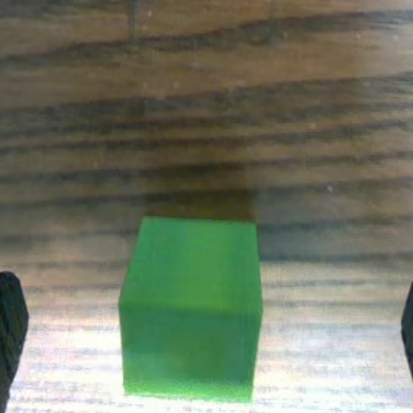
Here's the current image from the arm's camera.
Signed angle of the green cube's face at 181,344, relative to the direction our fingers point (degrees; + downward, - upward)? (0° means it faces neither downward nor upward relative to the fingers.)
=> -7
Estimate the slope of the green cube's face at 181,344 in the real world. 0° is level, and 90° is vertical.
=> 5°.
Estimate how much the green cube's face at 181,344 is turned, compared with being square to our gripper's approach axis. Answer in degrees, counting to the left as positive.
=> 2
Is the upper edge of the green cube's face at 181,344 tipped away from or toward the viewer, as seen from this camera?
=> Toward the viewer.
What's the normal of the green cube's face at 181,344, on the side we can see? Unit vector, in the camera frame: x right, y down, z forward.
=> (-0.06, 0.45, -0.89)
